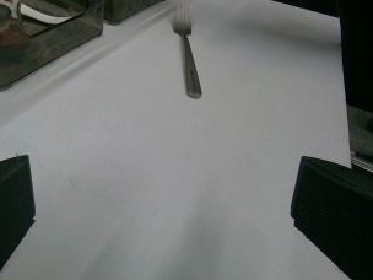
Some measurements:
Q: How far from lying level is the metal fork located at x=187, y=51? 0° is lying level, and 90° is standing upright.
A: 0°
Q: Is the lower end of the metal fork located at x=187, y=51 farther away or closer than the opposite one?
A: closer
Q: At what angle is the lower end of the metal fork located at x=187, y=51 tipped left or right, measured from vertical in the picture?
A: 10° right
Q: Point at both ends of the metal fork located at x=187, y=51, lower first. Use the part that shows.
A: x=195, y=98 and x=178, y=0
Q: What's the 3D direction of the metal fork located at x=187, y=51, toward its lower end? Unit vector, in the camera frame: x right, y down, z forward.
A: (0.08, 0.70, -0.71)
